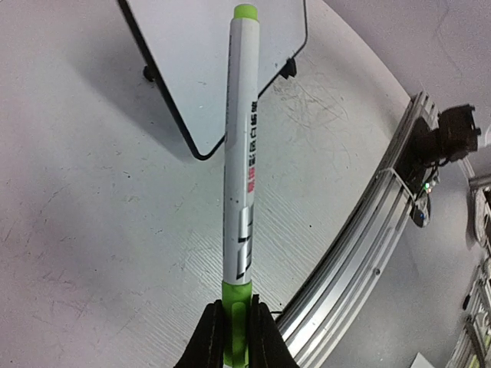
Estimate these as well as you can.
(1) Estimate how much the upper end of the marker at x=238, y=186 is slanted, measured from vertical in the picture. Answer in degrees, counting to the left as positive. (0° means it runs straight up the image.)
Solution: -1
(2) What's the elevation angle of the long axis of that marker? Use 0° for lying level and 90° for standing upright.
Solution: 17 degrees
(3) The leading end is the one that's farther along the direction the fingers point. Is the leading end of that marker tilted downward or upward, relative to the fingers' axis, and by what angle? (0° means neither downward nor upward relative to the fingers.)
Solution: 68 degrees up
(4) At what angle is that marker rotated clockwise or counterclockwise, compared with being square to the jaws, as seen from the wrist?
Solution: 2 degrees CW
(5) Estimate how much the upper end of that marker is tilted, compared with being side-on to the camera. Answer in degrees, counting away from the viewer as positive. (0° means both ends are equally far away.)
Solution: -8
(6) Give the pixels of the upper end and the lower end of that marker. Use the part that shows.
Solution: x=243, y=4 and x=234, y=367
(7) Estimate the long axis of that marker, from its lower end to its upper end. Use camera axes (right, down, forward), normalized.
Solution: x=0.02, y=-1.00, z=-0.07
